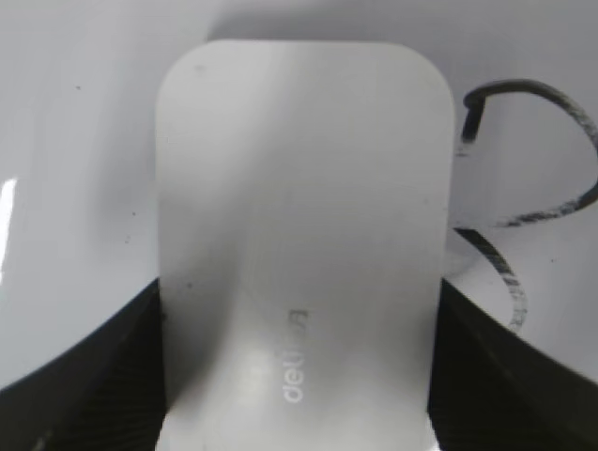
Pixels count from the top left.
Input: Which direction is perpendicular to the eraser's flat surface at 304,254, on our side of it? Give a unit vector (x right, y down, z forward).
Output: x=-0.05, y=0.18, z=-0.98
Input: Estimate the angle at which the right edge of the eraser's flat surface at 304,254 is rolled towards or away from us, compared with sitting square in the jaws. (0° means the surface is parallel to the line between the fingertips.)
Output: towards by 4°
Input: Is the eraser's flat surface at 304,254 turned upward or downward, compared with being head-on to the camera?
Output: down
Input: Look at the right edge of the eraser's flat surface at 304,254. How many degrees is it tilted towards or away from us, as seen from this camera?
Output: towards by 2°
